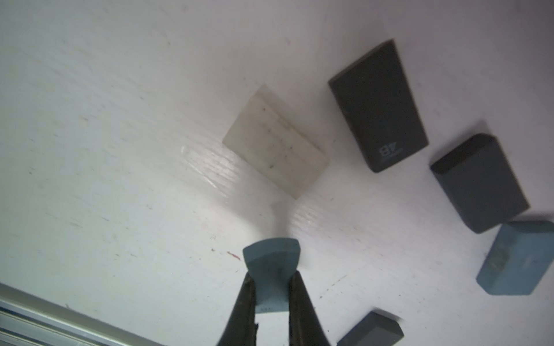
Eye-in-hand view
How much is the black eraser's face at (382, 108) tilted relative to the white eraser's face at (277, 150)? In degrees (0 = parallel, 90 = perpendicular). 4°
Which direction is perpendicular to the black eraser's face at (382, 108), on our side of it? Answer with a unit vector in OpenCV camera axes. [-0.03, 0.37, -0.93]
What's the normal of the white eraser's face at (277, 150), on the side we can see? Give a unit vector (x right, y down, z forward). [0.01, 0.42, -0.91]
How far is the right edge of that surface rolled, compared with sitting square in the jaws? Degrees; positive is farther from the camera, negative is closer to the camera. 0
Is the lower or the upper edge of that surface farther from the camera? lower
